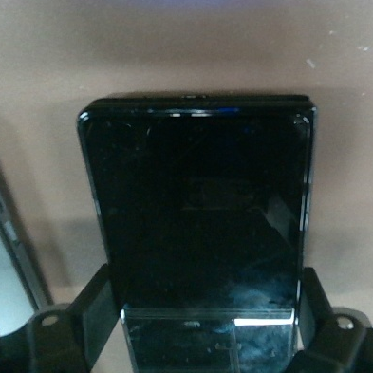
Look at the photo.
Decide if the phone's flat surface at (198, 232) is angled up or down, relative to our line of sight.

down

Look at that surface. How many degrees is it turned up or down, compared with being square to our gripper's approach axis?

18 deg down

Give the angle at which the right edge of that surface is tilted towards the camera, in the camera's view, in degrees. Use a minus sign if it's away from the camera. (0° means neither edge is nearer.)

8

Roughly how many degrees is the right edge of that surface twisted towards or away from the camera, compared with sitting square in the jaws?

2 deg towards the camera

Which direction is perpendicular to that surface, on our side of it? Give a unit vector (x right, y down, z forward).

x=-0.14, y=0.50, z=-0.85

